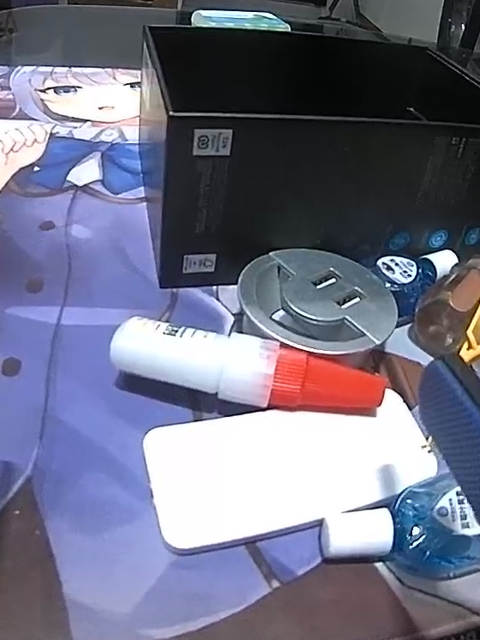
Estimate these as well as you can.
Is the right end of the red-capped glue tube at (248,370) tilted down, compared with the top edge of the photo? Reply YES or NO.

YES

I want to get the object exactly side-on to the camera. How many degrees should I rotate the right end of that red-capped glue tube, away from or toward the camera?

turn it toward the camera by 2°

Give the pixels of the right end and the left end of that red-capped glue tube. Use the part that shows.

(385,394) and (112,339)

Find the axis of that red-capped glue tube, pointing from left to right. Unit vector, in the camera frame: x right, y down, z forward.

[0.98, 0.20, 0.00]

